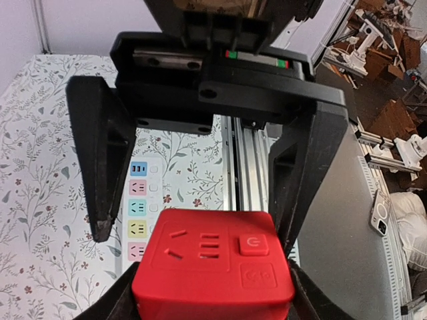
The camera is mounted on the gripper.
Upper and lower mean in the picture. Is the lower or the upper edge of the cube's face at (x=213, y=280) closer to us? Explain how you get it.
Normal (right, down, forward): x=0.03, y=-0.92, z=-0.39
Result: Lower.

